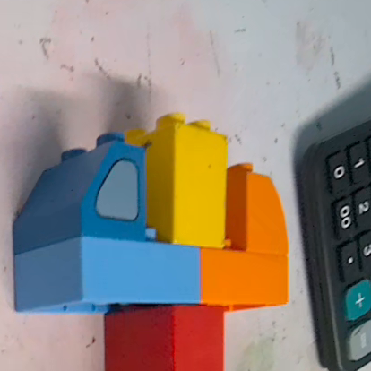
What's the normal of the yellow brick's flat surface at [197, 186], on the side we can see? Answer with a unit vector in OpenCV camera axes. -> [0.82, -0.17, -0.55]
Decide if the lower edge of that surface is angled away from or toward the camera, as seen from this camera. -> toward
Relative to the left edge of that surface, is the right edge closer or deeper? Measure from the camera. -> deeper
